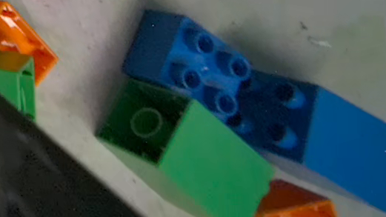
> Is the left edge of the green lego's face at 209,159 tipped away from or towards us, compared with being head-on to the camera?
towards us
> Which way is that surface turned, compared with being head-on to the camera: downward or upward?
downward
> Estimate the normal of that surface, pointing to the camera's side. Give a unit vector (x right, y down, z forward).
[0.69, 0.22, -0.69]
